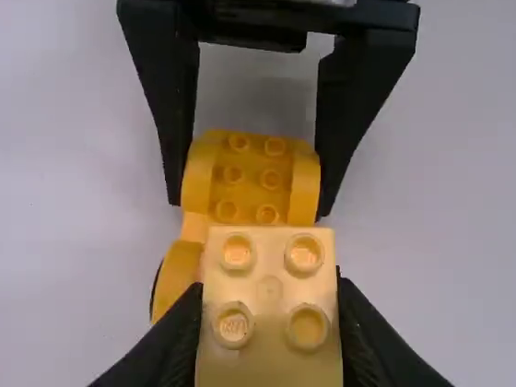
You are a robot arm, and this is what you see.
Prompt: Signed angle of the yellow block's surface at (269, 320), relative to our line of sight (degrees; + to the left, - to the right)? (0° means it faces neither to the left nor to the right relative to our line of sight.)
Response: 1

